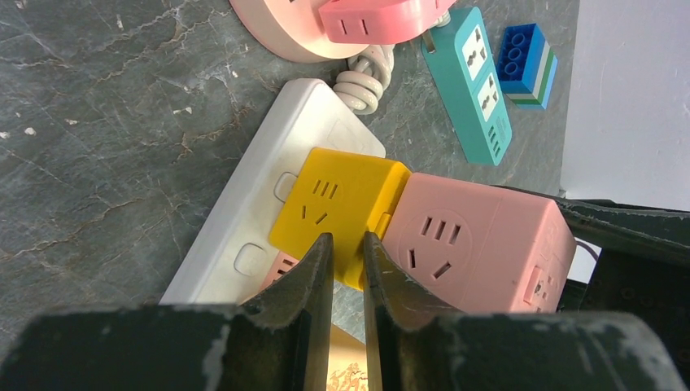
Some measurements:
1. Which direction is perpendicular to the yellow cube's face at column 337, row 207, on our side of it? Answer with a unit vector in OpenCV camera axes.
[-0.57, -0.36, -0.74]
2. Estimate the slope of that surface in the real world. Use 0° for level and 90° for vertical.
87°
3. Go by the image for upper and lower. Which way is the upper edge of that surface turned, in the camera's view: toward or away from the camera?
away from the camera
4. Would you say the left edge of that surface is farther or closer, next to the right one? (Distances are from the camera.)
farther
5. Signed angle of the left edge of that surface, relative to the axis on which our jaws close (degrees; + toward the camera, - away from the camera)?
-34
